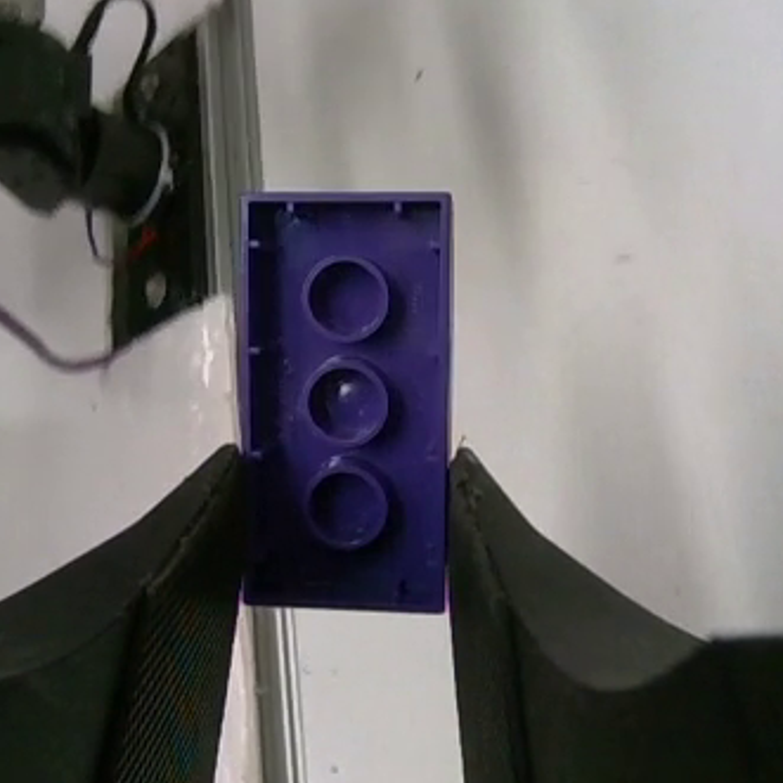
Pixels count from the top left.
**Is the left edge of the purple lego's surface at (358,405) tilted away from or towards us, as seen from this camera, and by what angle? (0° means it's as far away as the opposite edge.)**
Away by 4 degrees.

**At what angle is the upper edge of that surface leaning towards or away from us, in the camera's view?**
Towards by 5 degrees.

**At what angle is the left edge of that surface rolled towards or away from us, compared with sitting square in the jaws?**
Away by 2 degrees.

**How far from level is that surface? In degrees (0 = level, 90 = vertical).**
43 degrees.

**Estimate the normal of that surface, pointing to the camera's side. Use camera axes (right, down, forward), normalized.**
(-0.03, 0.06, -1.00)

